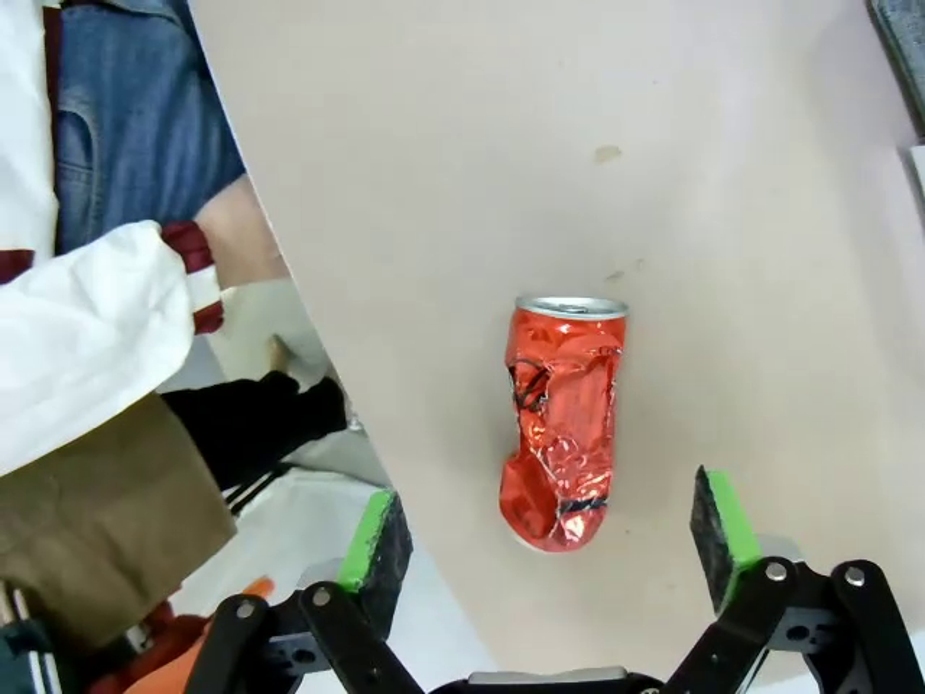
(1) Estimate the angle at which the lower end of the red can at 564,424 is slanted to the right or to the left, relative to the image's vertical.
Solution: 6 deg to the left
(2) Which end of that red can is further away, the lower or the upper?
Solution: The lower end
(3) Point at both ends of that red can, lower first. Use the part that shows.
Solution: 548,551 and 575,297
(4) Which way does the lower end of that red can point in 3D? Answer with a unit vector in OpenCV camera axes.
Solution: x=0.00, y=0.93, z=0.37
